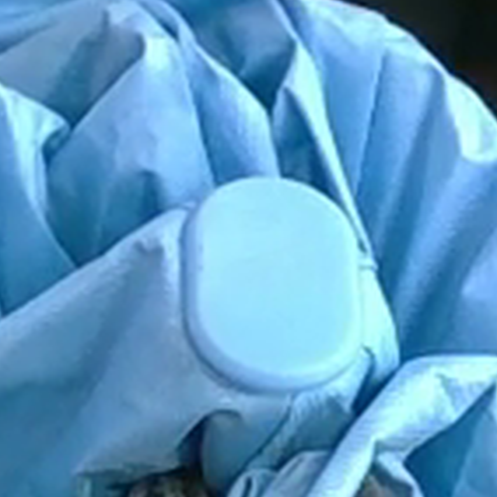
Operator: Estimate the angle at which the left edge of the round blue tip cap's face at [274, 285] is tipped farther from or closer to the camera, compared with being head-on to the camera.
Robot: Closer by 12 degrees
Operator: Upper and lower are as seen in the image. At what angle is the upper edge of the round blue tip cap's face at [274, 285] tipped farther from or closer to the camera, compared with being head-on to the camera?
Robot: Farther by 28 degrees
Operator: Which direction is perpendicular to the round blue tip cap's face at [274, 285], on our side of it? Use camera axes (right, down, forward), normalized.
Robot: (0.17, -0.48, -0.86)
